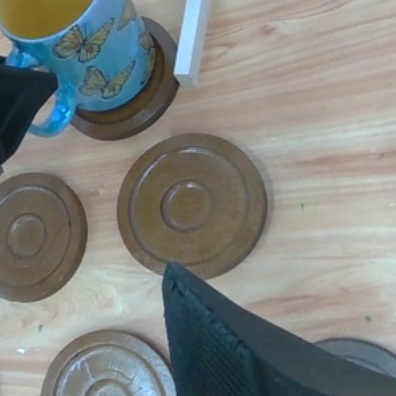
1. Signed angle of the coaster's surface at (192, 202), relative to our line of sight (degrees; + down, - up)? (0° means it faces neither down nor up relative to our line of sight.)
-14
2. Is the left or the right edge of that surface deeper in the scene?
The left edge.
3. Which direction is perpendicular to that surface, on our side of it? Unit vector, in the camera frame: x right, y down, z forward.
[-0.30, -0.24, -0.92]
